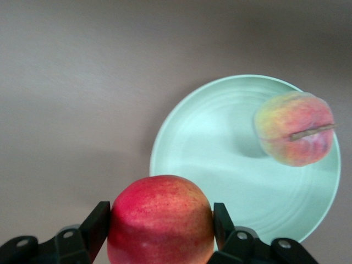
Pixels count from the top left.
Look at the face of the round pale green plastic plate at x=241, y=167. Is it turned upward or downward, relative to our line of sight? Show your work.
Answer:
Normal (right, down, forward): x=0.01, y=0.09, z=-1.00
Result: downward
